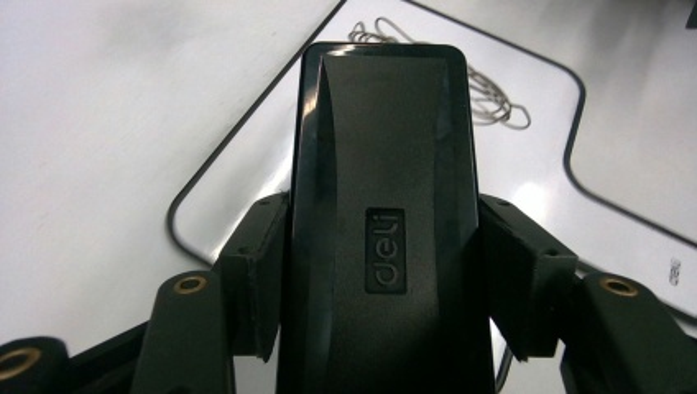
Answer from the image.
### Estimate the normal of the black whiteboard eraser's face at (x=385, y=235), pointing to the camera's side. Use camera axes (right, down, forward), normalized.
[0.03, -0.30, -0.95]

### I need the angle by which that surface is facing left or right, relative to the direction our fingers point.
Right by 2 deg

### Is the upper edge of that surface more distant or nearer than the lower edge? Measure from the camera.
More distant

